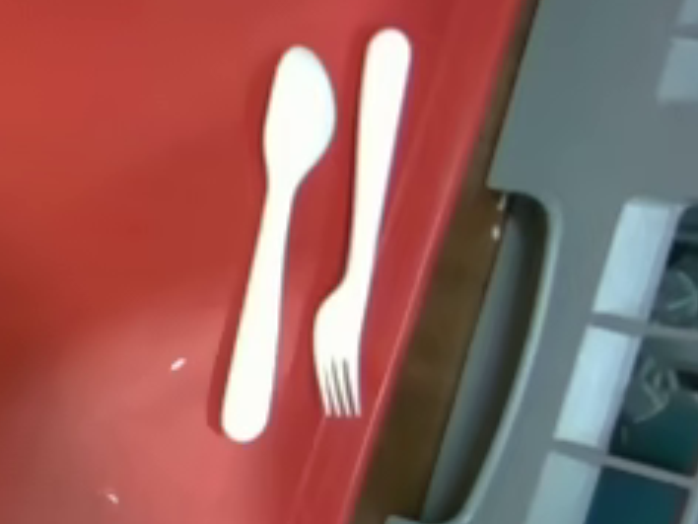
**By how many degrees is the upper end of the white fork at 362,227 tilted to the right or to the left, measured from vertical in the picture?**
10 deg right.

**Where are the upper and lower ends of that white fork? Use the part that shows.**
397,31 and 327,415

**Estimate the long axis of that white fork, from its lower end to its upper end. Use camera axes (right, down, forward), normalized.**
x=0.15, y=-0.99, z=-0.02

